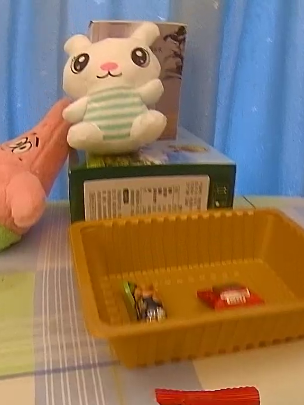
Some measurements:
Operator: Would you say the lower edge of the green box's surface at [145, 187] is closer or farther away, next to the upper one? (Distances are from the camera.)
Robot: farther away
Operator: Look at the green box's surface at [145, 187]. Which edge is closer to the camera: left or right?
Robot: left
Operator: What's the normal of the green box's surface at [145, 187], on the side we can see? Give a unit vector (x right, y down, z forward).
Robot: x=0.19, y=0.29, z=-0.94
